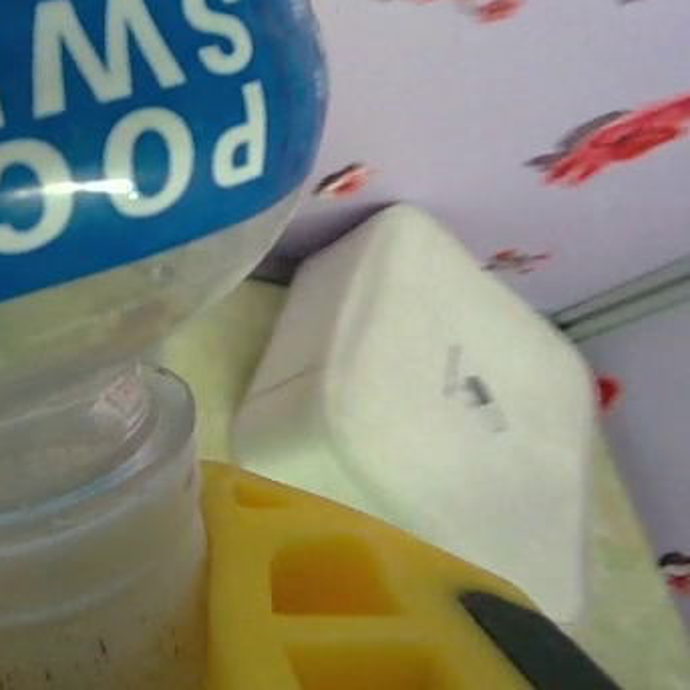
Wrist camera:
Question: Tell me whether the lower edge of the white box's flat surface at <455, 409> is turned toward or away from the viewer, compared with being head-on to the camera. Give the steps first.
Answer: Normal (right, down, forward): (0.69, -0.37, -0.62)
Result: toward the viewer

